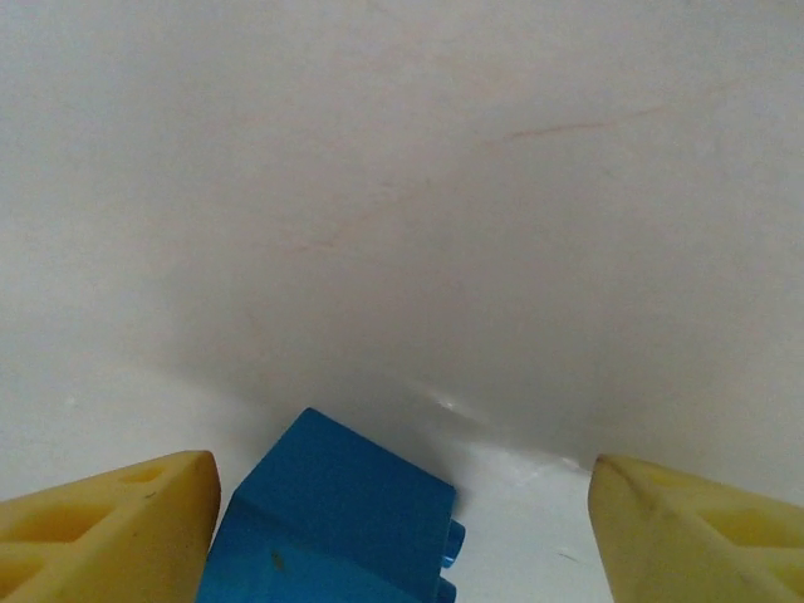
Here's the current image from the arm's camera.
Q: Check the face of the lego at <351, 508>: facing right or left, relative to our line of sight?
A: Right
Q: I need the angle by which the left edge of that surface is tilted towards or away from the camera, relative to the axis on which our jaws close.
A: 24° towards
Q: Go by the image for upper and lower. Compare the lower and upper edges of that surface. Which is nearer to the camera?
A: Lower
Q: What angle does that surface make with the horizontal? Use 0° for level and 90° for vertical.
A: 86°
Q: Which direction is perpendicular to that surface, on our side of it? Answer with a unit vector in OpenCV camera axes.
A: [0.41, -0.87, -0.27]
